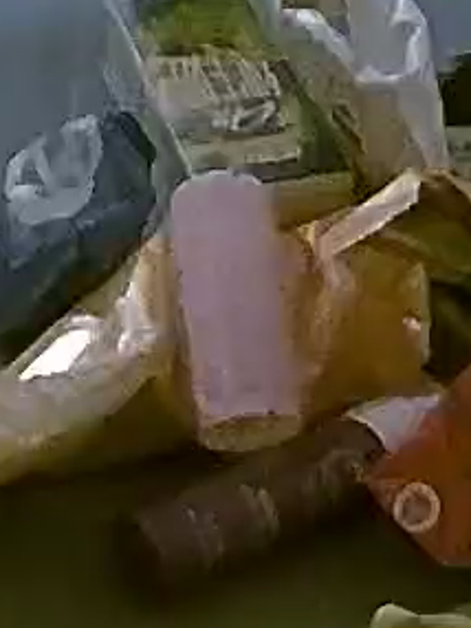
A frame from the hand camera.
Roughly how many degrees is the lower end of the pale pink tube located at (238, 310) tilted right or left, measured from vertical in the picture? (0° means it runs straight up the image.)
Right by 7 degrees
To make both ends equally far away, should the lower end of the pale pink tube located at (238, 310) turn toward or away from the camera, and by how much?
Turn it away from the camera by 27 degrees
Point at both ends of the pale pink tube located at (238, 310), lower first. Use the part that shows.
(255, 449) and (221, 171)
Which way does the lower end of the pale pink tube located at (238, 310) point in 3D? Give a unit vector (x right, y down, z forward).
x=0.11, y=0.89, z=-0.45
